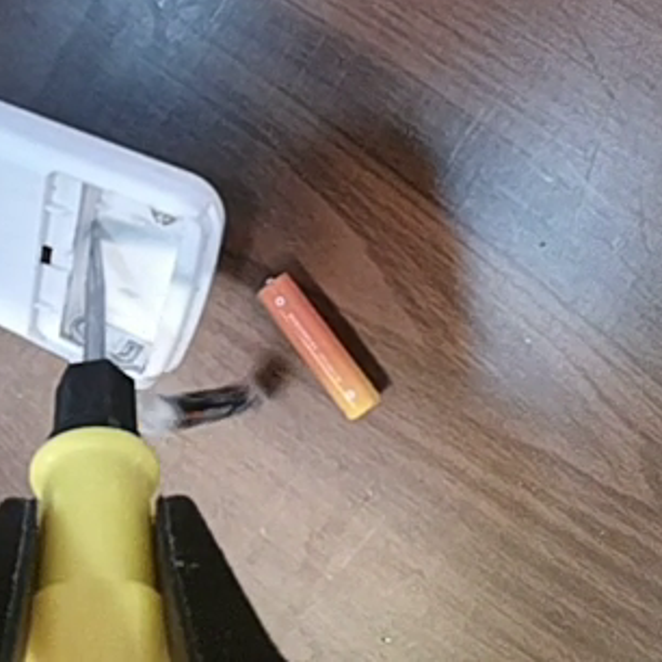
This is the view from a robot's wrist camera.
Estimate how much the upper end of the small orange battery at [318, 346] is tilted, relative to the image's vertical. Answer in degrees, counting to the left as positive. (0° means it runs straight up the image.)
37

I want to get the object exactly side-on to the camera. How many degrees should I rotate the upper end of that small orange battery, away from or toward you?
0 deg

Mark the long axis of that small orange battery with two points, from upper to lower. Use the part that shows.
[269, 280] and [368, 411]

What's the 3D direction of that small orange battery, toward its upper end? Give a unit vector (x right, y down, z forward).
[-0.61, -0.79, 0.01]

